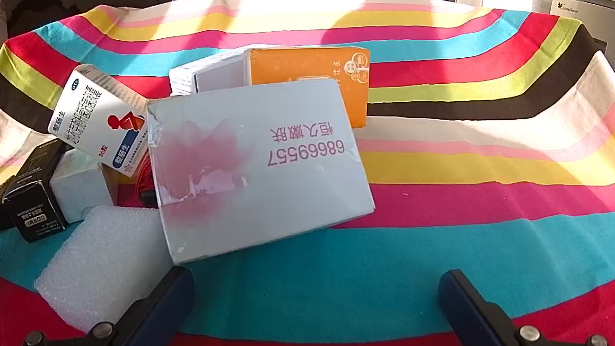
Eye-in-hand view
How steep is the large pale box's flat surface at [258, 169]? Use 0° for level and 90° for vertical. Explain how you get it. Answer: Normal (right, down, forward): (0.31, -0.22, -0.93)
Up: (-0.01, -0.85, -0.52)
Result: 48°
